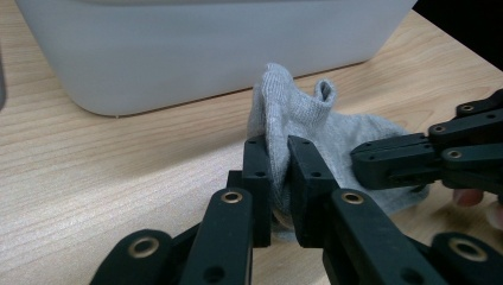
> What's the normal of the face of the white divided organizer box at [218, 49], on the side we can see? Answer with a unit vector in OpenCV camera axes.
(0.51, 0.78, -0.37)
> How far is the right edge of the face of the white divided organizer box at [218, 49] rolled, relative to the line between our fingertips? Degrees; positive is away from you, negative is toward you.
30
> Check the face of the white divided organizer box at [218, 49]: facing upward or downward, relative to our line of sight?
Down
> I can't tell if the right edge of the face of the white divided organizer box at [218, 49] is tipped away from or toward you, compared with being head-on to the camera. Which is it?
Away
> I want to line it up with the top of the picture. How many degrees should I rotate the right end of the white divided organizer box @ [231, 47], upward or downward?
Turn it down by 7°
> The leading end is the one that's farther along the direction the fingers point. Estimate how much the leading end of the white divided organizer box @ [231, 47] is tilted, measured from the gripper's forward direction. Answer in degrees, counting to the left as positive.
-55
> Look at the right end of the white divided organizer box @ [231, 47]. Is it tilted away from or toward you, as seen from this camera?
Away
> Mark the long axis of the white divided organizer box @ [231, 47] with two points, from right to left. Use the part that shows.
[411, 27] and [44, 70]
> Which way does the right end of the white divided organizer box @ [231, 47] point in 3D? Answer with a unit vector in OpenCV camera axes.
(0.81, -0.29, 0.51)
